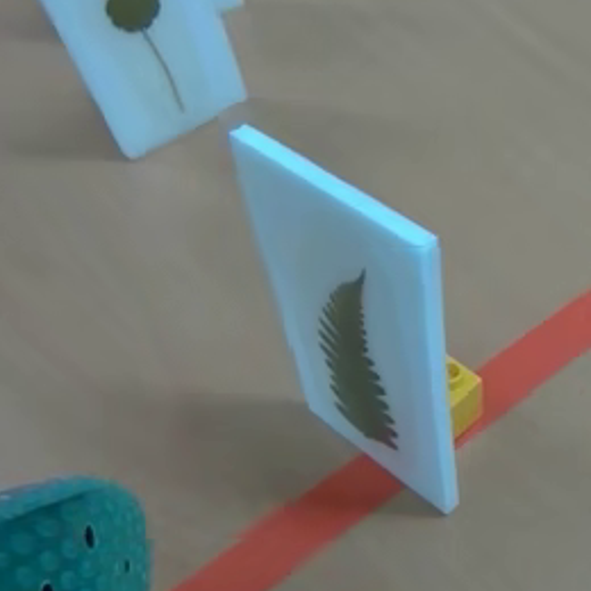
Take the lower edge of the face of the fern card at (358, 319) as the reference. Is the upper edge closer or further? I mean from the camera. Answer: closer
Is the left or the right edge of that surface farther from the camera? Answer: left
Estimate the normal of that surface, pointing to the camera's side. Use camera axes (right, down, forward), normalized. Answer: [-0.73, 0.56, -0.40]
